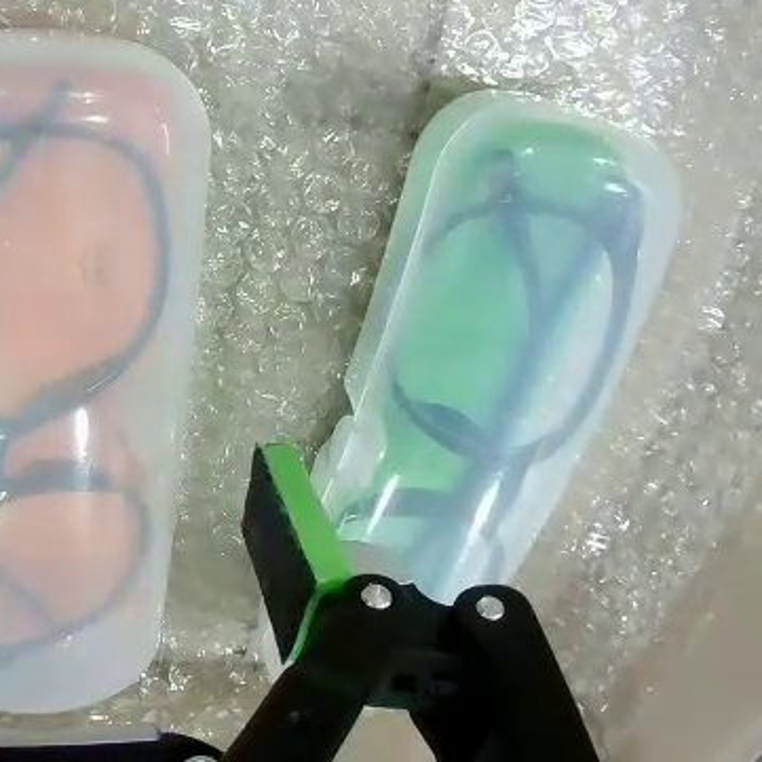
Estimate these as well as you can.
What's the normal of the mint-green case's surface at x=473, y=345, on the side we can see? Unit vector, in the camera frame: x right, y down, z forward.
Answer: x=0.22, y=0.43, z=-0.87
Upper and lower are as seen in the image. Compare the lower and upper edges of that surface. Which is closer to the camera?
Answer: Upper.
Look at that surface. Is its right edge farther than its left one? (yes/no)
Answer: Yes.
